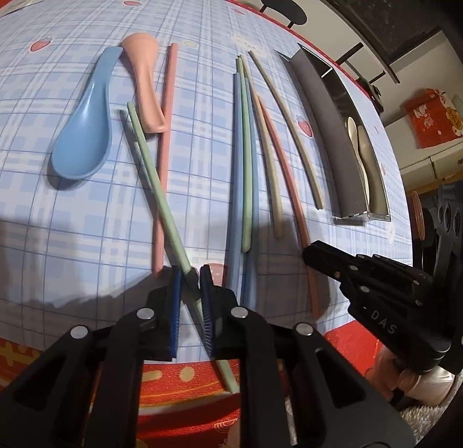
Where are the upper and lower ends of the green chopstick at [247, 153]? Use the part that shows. [239, 56] and [245, 252]
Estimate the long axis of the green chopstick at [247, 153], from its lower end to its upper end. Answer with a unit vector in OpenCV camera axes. (0.05, -0.97, 0.24)
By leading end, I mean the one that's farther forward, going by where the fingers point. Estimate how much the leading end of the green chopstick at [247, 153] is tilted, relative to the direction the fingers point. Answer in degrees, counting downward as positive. -61
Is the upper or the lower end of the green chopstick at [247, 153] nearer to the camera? The lower end
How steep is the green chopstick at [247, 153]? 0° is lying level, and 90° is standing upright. 0 degrees
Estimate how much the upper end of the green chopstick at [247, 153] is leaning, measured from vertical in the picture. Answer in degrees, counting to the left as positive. 2
